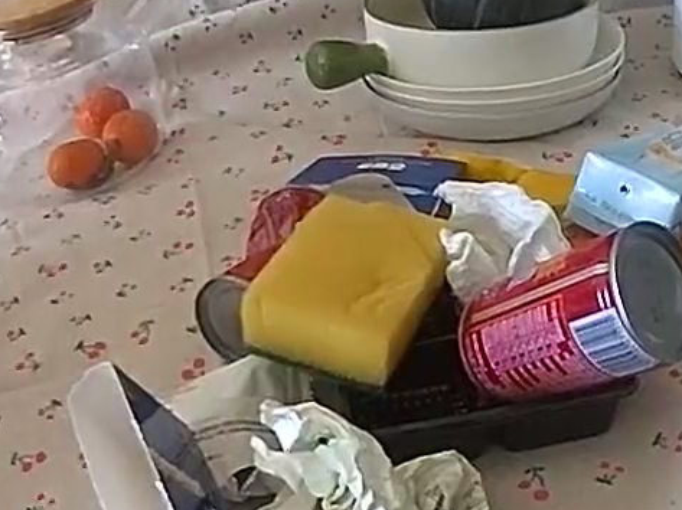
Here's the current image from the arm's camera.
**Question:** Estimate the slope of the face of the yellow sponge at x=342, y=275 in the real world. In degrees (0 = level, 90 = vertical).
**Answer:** 13 deg

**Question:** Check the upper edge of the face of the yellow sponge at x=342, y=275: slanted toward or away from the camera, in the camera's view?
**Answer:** Away

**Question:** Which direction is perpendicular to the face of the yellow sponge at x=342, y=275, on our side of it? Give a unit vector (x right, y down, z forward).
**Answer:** [0.08, -0.78, -0.62]

